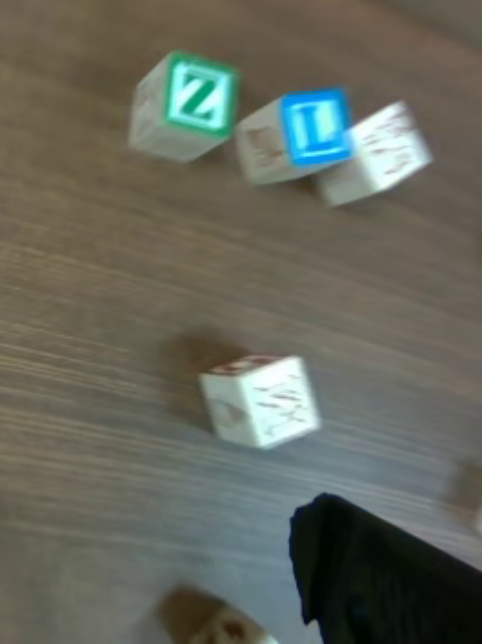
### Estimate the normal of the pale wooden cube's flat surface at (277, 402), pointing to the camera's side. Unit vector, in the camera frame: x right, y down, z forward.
[0.51, -0.03, -0.86]

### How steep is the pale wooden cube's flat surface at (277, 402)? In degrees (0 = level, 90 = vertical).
3 degrees.

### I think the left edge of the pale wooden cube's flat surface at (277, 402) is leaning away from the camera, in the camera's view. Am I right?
Nope.

